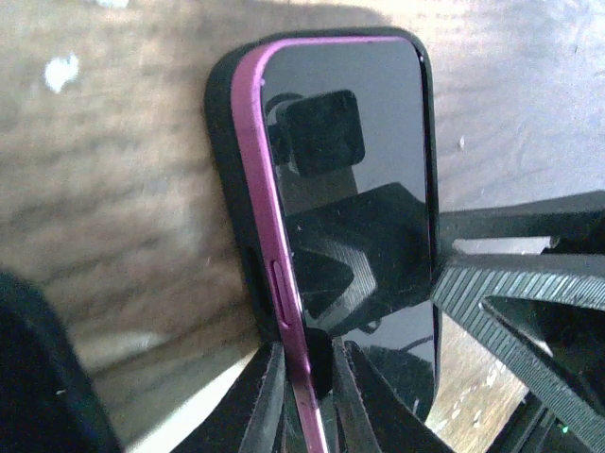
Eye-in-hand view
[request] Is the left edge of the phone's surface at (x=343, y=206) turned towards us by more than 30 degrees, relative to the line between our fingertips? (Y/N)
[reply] Y
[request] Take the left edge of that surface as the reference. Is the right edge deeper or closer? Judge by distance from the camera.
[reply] deeper
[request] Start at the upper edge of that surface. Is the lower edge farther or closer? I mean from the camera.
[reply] farther
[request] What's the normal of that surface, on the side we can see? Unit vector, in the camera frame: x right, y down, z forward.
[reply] x=0.67, y=0.15, z=-0.73
